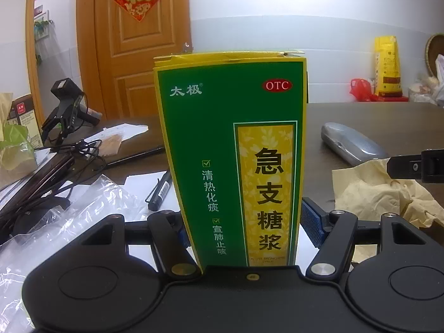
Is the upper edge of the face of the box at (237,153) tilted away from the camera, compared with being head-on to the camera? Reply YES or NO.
NO
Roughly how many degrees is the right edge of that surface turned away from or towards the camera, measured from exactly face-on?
Towards the camera by 3°.
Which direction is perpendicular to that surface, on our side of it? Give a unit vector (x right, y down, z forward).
x=-0.11, y=0.49, z=-0.87
